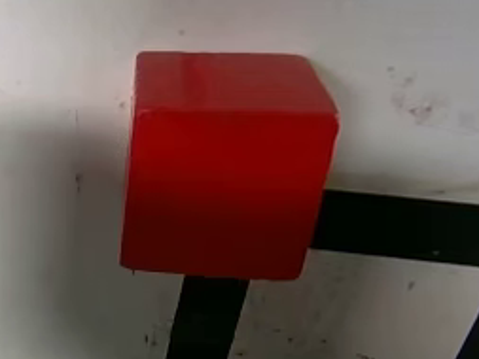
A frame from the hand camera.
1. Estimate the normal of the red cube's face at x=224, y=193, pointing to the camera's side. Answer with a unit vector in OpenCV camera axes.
(0.11, 0.43, -0.90)
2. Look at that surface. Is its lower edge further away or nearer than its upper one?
further away
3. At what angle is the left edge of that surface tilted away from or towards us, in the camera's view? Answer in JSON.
{"direction": "towards", "degrees": 6}
